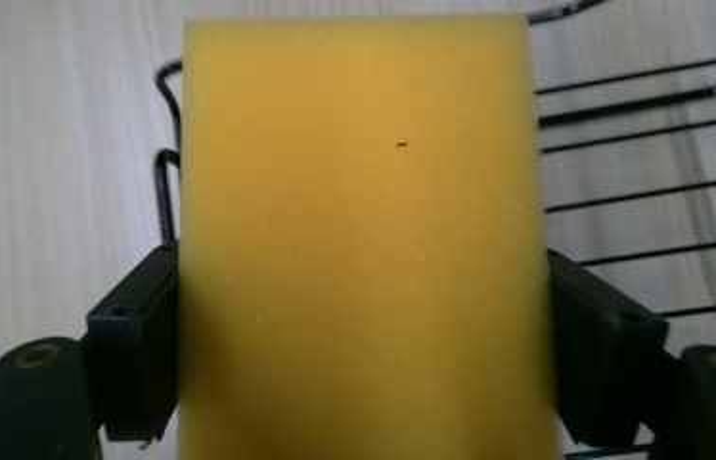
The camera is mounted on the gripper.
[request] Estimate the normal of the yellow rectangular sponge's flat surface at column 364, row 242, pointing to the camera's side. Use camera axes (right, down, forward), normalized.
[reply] [0.09, -0.04, -1.00]
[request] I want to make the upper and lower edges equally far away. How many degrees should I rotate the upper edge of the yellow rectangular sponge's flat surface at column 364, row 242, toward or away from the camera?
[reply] 0°
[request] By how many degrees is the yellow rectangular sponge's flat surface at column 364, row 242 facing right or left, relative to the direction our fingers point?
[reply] Left by 2°
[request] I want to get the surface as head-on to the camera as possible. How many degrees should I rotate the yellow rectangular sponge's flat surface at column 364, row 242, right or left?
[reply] Turn it left by 6°
